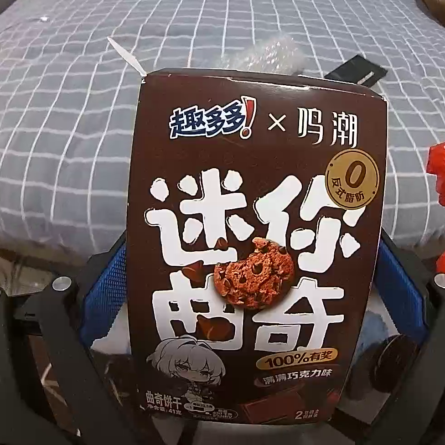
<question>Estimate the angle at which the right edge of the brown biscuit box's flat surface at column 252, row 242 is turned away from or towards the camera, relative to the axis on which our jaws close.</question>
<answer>away from the camera by 1°</answer>
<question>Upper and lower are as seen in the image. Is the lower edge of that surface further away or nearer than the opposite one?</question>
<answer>further away</answer>
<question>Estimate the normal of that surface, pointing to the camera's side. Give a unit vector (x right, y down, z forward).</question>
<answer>x=-0.07, y=0.19, z=-0.98</answer>
